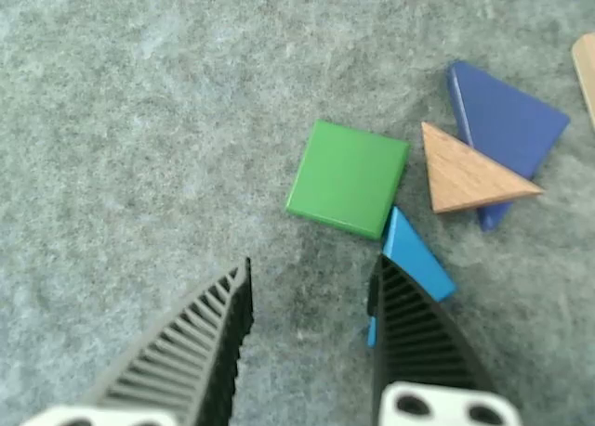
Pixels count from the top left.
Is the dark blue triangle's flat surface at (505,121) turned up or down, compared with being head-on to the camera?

Up.

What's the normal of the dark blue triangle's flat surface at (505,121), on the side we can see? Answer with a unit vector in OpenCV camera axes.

x=-0.08, y=-0.19, z=-0.98

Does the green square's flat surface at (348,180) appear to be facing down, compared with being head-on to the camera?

No.

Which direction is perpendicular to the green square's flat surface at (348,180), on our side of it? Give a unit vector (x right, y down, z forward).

x=-0.10, y=-0.18, z=-0.98

